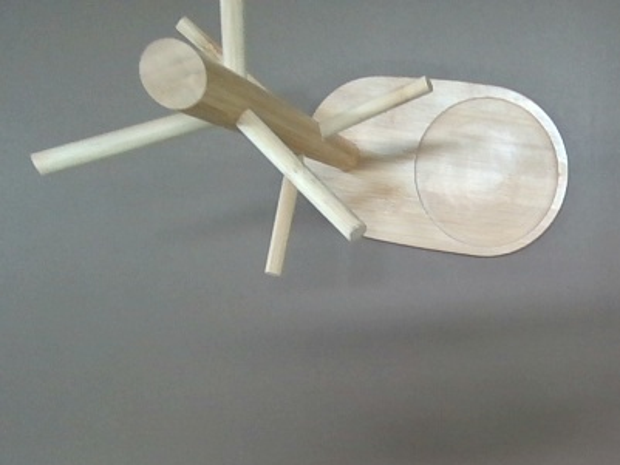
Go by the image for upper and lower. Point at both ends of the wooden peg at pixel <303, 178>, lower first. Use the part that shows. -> <359, 237> and <241, 114>
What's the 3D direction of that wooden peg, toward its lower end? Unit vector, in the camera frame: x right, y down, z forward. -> [0.58, 0.63, -0.51]
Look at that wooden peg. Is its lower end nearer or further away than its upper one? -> Nearer
